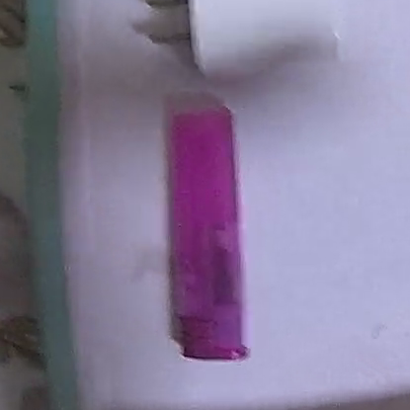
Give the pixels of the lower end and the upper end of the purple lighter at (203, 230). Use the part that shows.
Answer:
(210, 362) and (197, 96)
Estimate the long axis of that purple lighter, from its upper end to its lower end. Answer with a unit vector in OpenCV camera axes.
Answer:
x=0.05, y=1.00, z=0.01
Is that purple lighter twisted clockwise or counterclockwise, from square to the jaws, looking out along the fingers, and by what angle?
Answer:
CCW by 4°
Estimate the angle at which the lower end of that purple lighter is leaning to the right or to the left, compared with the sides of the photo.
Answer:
Right by 3°
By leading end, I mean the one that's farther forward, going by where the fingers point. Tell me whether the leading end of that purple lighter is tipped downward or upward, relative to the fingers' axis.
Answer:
Up
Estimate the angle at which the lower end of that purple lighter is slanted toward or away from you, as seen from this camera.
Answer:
Away by 3°
